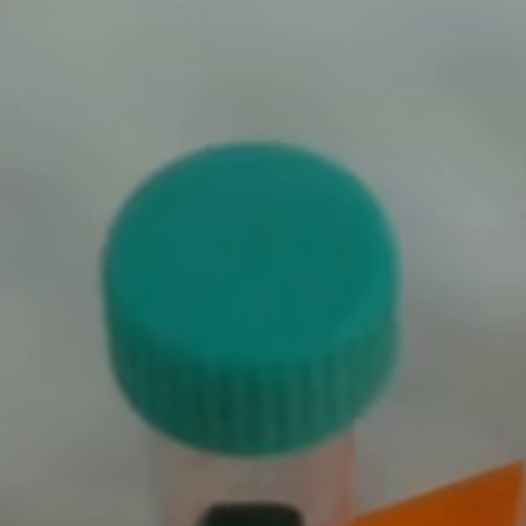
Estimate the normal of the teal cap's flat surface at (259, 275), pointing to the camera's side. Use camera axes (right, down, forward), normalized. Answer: [-0.03, -0.61, -0.79]
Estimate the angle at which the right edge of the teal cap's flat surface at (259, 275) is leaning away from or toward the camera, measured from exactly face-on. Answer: 2 deg toward the camera
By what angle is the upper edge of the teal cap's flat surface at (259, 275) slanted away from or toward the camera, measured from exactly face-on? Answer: 37 deg away from the camera
